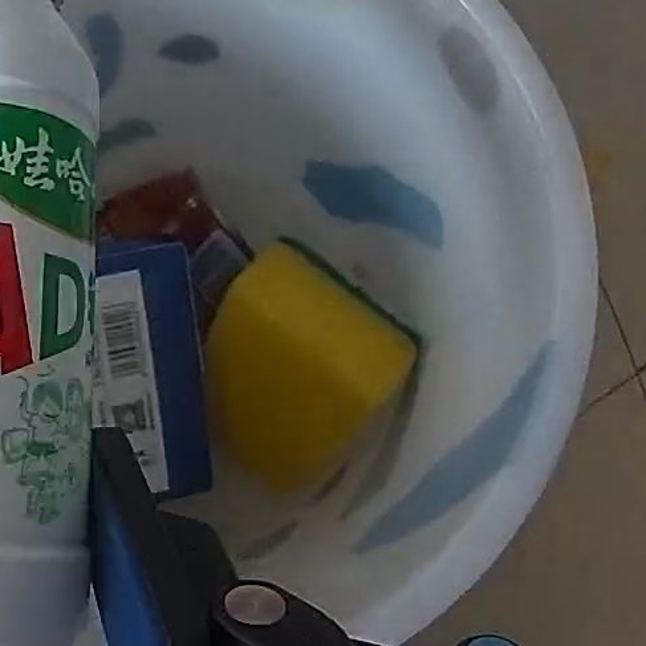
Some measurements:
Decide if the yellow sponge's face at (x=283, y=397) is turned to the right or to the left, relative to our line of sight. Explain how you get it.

Normal (right, down, forward): [-0.39, 0.47, -0.79]
Result: to the left

